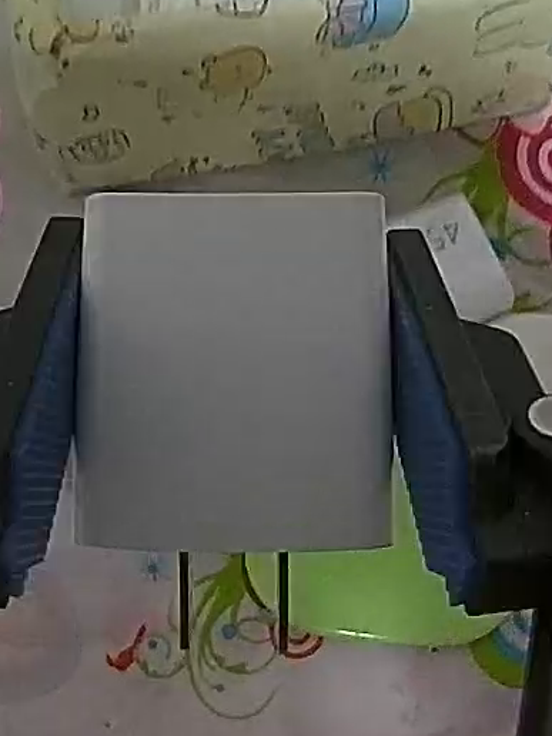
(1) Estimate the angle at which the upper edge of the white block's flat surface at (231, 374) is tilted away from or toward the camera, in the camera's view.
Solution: 1° toward
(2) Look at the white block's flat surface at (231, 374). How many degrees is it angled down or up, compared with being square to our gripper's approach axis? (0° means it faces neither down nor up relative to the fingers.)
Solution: 37° up
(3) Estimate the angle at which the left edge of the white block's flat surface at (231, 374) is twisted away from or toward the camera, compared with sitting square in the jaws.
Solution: 2° away
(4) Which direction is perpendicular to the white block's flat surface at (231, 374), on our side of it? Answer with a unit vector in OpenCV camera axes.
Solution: x=0.03, y=0.01, z=-1.00
